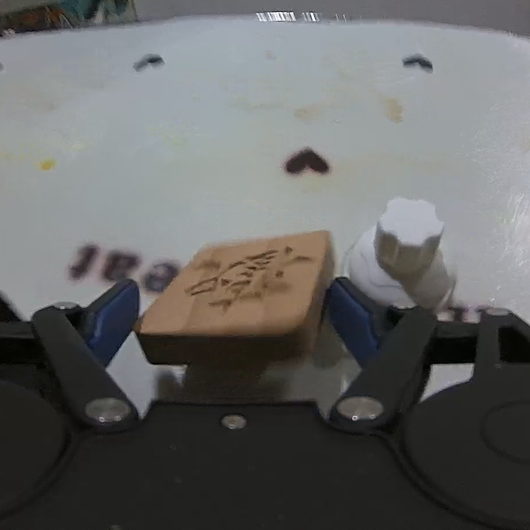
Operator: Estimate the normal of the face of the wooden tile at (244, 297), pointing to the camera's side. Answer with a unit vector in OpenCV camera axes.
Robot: (-0.17, -0.78, -0.60)
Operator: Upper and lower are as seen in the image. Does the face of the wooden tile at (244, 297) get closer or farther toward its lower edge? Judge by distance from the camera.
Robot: Closer.
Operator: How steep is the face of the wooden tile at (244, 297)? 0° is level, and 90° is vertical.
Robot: 16 deg.
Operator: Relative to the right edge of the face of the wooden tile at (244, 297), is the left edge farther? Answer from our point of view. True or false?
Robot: True.
